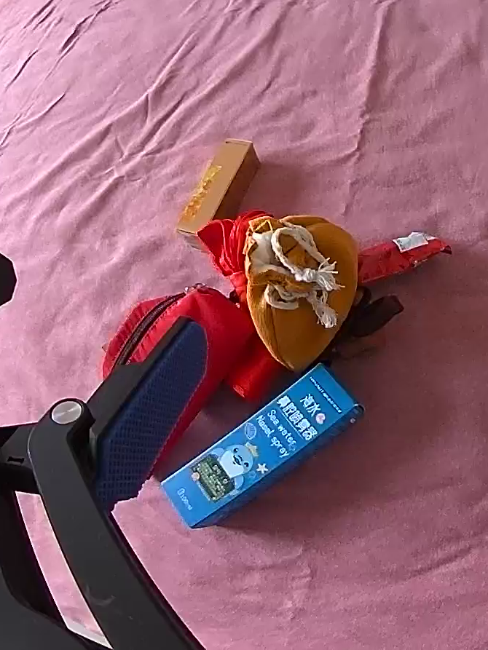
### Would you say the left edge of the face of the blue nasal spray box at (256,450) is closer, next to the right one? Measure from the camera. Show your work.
Normal (right, down, forward): (-0.35, -0.34, -0.87)
Result: no

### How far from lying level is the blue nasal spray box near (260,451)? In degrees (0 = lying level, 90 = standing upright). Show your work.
Ends: left (177,513); right (341,385)
Axis, right to left (right, down, forward): (-0.78, 0.63, 0.06)
Up: (-0.30, -0.30, -0.91)
Result: 1°

